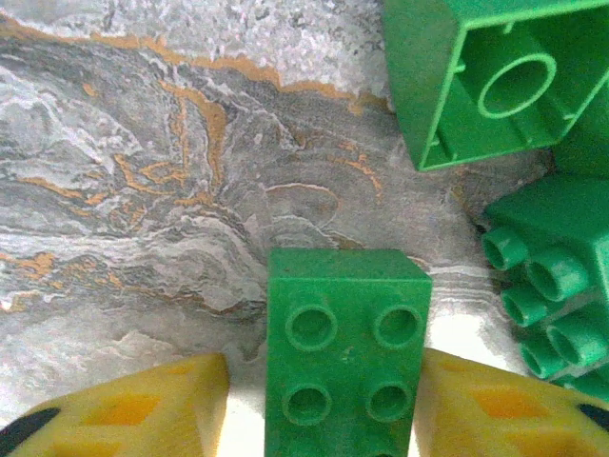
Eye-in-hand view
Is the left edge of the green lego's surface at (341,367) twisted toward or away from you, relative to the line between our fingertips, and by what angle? 6 degrees toward
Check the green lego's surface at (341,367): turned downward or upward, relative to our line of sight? Down
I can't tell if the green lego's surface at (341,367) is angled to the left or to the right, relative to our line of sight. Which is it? Right
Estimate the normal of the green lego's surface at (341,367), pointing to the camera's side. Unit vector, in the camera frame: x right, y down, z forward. [0.08, 0.22, -0.97]
